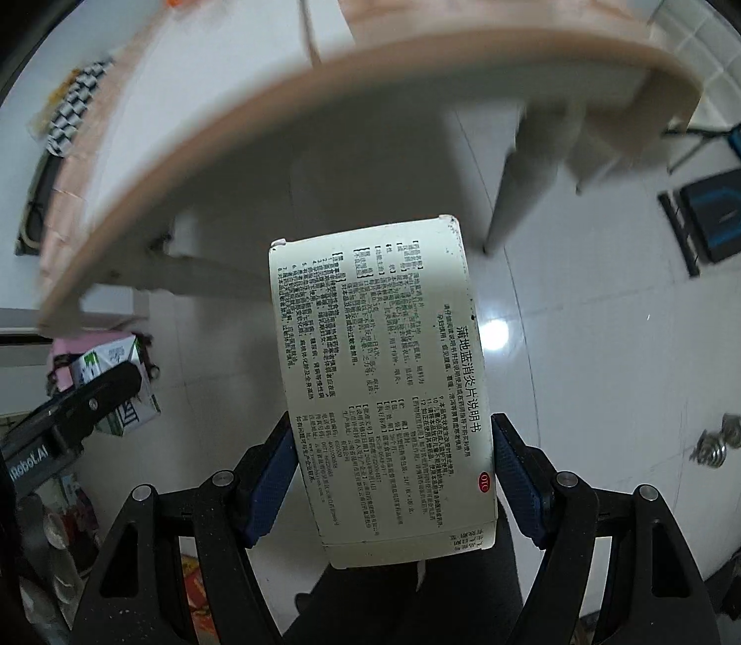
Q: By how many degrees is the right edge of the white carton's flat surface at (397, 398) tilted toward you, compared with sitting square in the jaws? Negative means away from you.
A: 1
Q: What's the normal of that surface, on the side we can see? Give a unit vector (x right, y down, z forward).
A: x=-0.09, y=-0.08, z=-0.99
